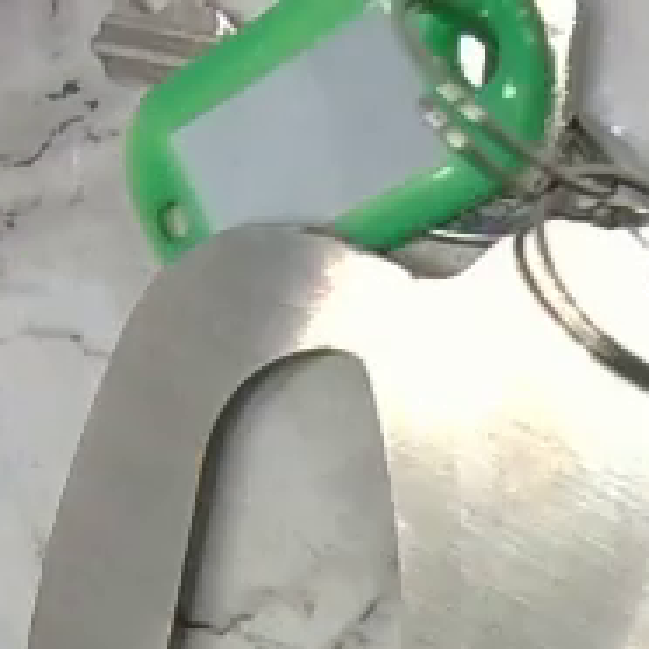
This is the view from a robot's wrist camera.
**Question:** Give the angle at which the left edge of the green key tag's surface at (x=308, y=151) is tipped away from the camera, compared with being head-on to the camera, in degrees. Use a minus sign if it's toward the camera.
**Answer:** 38

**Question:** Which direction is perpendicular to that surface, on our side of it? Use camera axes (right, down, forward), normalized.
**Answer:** [-0.61, 0.05, -0.79]

